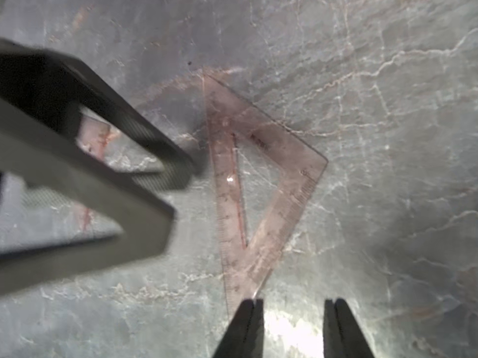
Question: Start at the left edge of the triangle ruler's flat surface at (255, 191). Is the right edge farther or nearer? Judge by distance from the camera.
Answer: Nearer.

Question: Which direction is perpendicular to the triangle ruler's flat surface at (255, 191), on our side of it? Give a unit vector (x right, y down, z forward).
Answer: (-0.64, -0.02, -0.77)

